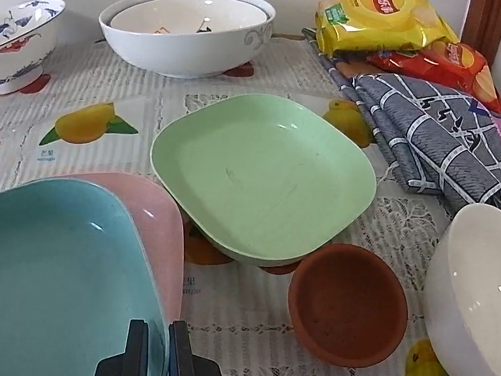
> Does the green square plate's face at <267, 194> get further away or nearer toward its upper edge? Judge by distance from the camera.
further away
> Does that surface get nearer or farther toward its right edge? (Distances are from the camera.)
farther
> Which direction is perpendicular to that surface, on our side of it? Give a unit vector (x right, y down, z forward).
x=0.11, y=-0.66, z=-0.74
